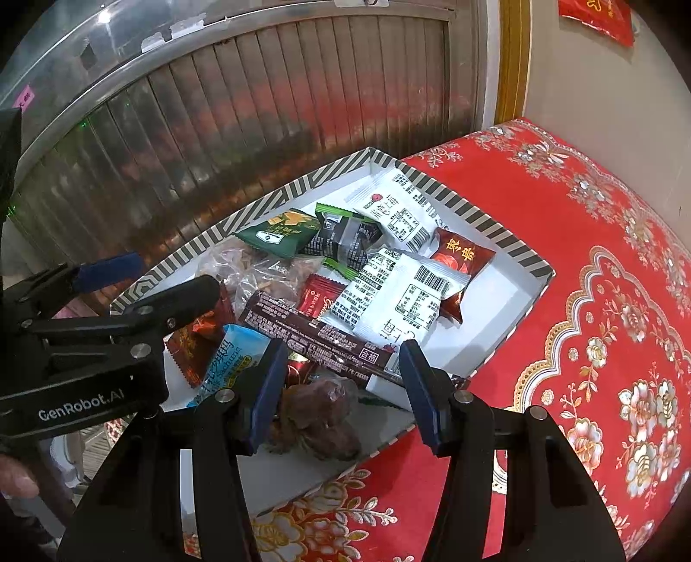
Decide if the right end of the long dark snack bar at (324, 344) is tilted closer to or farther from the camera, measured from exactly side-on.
Closer.
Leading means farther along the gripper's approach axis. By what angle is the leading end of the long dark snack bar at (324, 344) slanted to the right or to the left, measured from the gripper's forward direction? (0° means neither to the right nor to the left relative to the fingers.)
Left by 58°.
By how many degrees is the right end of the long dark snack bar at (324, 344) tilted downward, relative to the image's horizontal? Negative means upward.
25
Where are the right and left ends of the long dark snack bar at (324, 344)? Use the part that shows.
(404, 378) and (246, 305)
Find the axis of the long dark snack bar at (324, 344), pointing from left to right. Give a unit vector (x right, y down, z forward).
[0.84, 0.26, -0.47]
